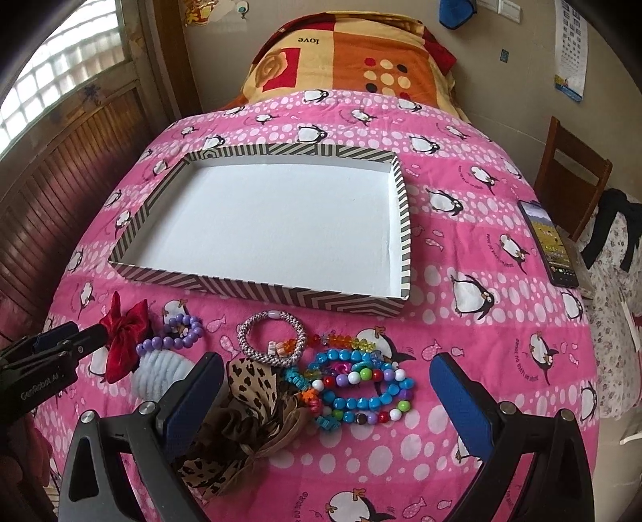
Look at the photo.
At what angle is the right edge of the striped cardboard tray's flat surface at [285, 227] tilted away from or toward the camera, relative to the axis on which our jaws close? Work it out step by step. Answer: Normal (right, down, forward): [-0.03, -0.58, -0.82]
Line between the fingertips: [1.00, 0.00, -0.01]
Result: toward by 1°
